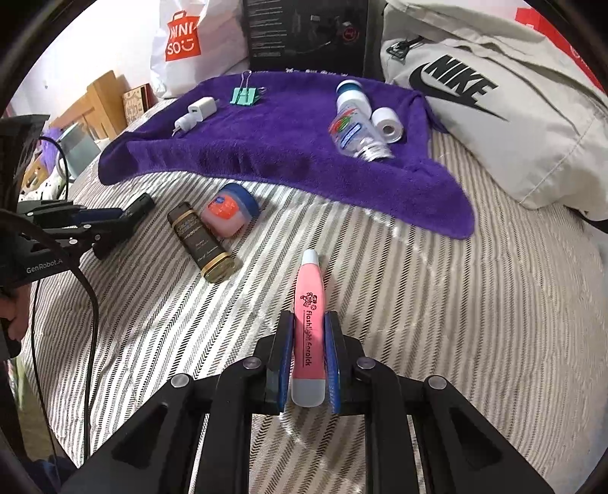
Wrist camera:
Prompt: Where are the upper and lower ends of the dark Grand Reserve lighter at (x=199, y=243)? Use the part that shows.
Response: (x=176, y=206) and (x=225, y=278)

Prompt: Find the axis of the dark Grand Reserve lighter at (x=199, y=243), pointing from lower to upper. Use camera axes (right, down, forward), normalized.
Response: [-0.67, -0.62, 0.41]

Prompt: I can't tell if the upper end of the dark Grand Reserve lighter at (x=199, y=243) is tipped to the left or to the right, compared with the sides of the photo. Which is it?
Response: left

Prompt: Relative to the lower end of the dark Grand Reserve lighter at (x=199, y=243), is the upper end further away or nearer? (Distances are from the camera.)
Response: further away

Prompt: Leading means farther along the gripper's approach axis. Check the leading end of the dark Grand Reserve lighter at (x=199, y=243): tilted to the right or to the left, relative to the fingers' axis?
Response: left

